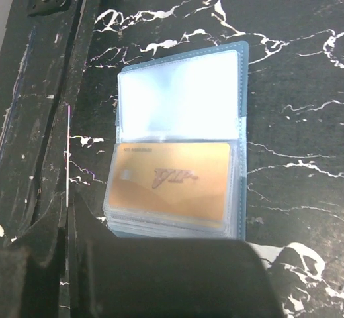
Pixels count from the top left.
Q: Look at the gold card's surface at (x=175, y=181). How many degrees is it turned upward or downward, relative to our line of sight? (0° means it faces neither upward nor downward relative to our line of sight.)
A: upward by 13°
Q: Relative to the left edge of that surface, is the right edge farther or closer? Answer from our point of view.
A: closer
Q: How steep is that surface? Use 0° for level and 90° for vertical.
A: 4°
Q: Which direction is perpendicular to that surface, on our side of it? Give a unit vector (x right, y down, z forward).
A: [-0.28, -0.29, -0.92]
